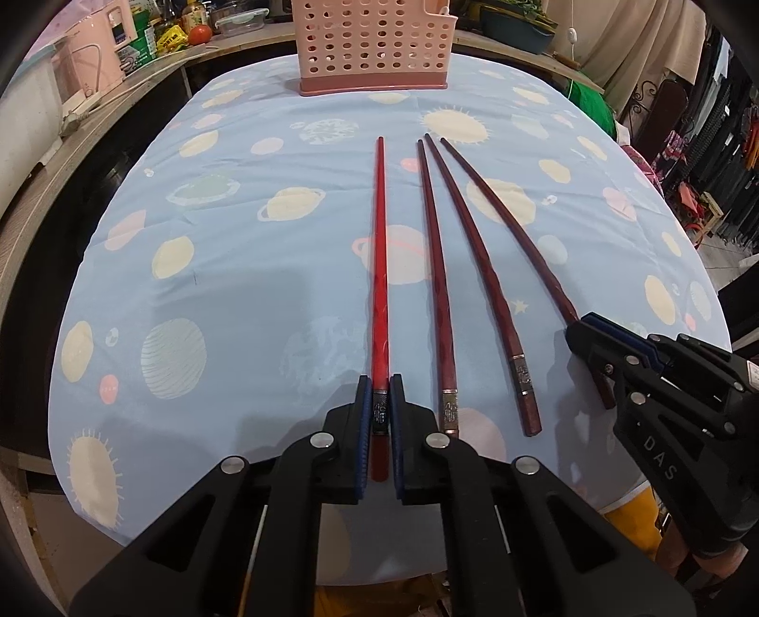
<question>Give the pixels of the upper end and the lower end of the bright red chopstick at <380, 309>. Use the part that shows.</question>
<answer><380, 136> and <380, 481></answer>
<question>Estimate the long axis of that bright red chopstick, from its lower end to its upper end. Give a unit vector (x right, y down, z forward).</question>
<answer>(0.00, -0.88, 0.47)</answer>
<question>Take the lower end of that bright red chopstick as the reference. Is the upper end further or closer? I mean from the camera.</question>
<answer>further</answer>
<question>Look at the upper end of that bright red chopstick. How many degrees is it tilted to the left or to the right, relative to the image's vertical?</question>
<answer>0°</answer>
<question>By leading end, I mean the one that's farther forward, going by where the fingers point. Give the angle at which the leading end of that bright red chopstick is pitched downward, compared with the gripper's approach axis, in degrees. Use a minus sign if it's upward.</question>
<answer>-46</answer>
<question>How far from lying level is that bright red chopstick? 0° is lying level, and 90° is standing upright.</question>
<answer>2°</answer>
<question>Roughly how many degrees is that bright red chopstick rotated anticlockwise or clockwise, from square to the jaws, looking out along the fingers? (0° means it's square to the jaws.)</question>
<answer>0°</answer>
